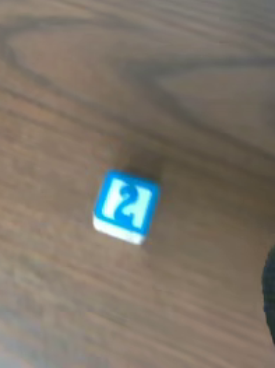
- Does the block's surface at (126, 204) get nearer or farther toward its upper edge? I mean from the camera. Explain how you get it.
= Normal (right, down, forward): (0.10, -0.29, -0.95)
Result: Farther
